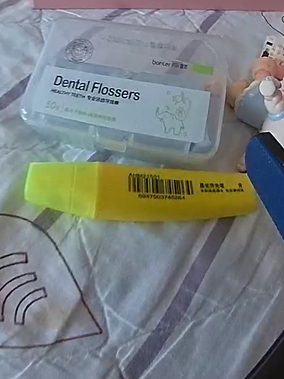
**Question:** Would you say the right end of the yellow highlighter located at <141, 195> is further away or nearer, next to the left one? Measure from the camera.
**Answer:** further away

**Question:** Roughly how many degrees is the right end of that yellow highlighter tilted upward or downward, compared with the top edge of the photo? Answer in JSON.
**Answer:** {"direction": "down", "degrees": 3}

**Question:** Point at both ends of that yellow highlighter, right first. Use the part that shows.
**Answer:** <259, 195> and <24, 182>

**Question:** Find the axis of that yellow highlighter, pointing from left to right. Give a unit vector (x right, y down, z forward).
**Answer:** [0.97, 0.07, 0.21]

